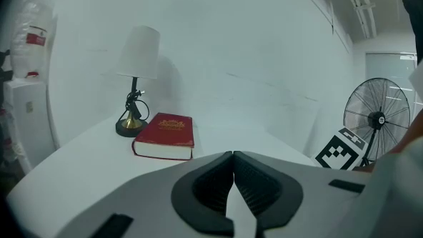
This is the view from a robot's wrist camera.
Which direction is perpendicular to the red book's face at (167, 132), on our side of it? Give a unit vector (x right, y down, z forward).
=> [0.15, -0.94, -0.31]
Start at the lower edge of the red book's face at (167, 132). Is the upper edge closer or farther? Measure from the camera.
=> farther
